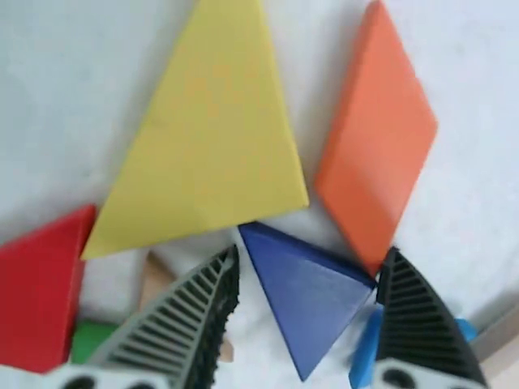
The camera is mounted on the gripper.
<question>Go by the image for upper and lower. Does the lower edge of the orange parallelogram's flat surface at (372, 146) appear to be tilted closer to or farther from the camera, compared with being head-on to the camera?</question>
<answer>Farther</answer>
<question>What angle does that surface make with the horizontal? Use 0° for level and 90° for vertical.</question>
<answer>13°</answer>
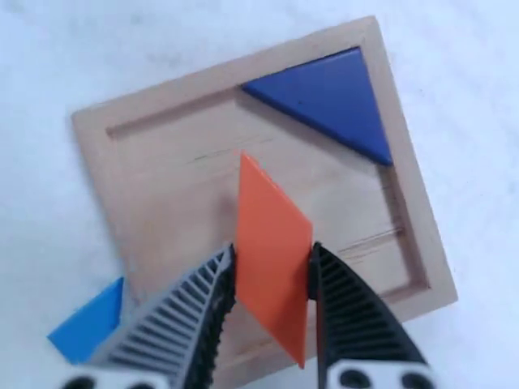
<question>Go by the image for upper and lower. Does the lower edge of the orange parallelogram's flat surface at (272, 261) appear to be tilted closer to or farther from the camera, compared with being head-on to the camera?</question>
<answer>Farther</answer>
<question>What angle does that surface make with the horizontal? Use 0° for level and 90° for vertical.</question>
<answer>9°</answer>
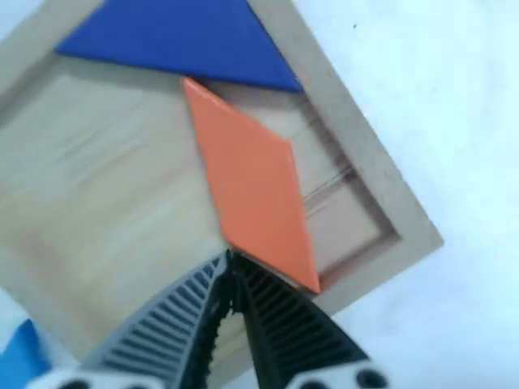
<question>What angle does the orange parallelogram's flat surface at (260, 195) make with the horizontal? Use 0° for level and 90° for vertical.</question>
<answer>3°</answer>
